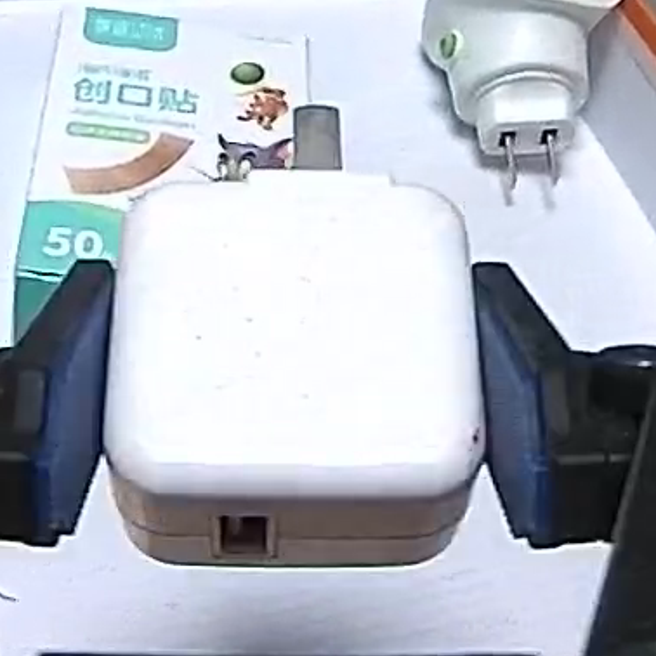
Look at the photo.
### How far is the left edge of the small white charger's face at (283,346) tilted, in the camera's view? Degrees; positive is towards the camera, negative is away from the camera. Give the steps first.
Normal (right, down, forward): [-0.01, -0.53, -0.85]
Result: -2

